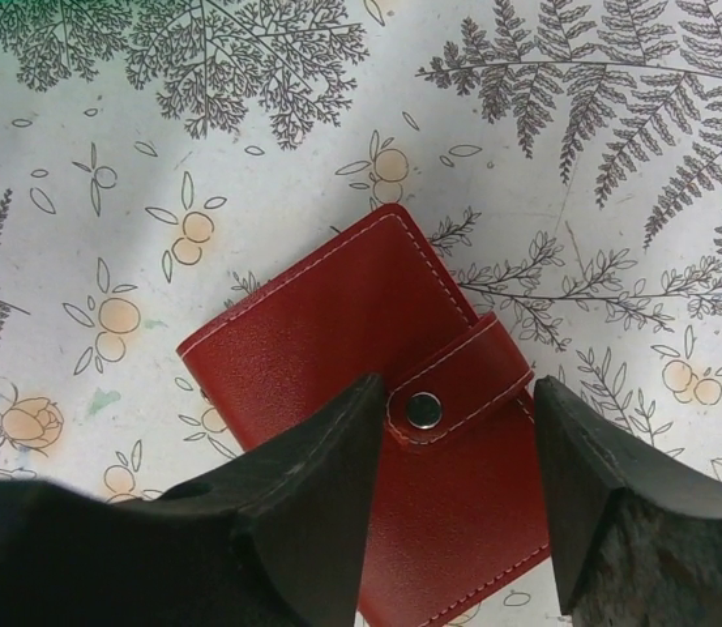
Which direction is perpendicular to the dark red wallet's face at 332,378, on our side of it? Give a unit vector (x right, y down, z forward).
x=-0.18, y=0.03, z=-0.98
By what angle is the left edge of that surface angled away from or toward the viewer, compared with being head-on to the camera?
13° away from the viewer
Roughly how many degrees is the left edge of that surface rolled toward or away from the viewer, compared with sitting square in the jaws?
0°
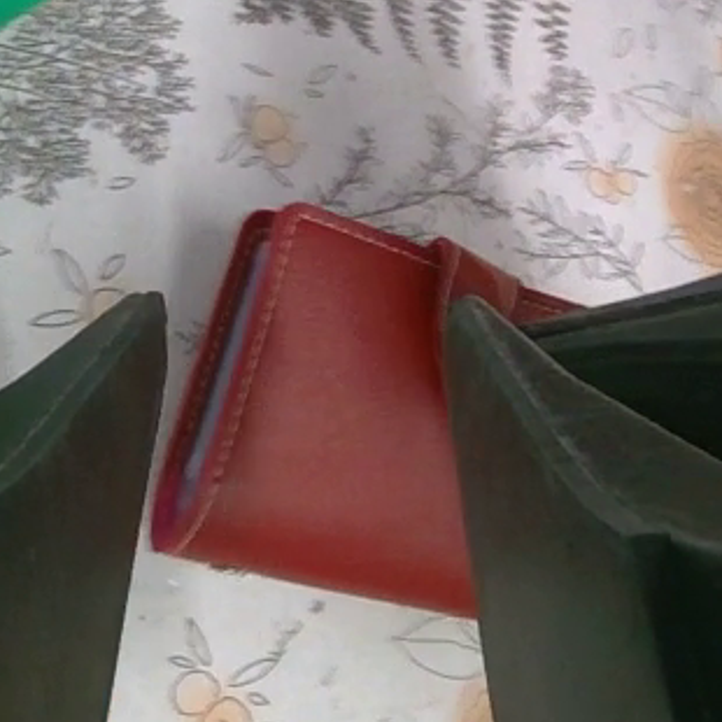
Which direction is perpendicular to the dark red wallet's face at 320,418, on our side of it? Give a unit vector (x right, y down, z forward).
x=0.44, y=0.00, z=-0.90
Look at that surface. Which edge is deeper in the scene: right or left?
The right edge
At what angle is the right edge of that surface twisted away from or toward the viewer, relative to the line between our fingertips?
24° away from the viewer
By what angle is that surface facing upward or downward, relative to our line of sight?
3° downward
